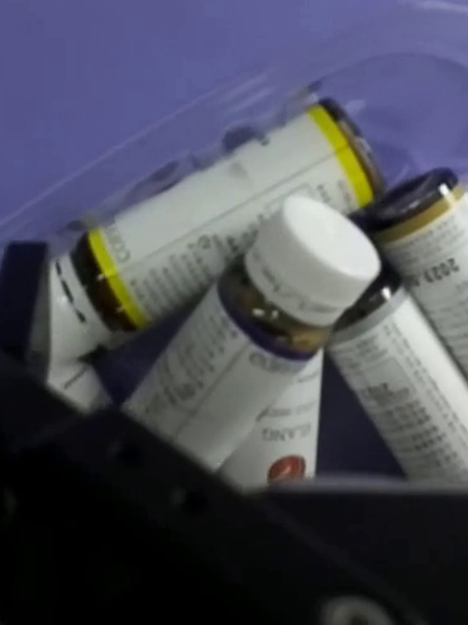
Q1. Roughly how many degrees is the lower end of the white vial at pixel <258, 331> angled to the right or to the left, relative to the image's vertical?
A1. To the left by 36°.

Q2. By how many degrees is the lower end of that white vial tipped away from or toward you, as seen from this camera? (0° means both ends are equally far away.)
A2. Away from me by 27°.

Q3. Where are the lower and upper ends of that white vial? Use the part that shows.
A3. <172, 447> and <343, 216>

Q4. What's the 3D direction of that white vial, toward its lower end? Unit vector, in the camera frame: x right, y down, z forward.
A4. x=-0.53, y=0.73, z=0.44

